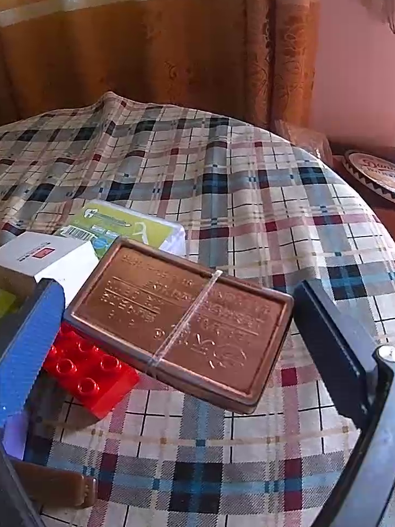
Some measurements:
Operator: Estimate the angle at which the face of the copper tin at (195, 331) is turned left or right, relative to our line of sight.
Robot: left by 2 degrees
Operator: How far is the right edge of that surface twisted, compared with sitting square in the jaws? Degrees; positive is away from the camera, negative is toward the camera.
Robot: -4
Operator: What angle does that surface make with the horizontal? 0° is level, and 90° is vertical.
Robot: 8 degrees
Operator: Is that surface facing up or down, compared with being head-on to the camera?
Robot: up
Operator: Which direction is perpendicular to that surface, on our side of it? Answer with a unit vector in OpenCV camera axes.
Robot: [-0.02, -0.57, -0.82]
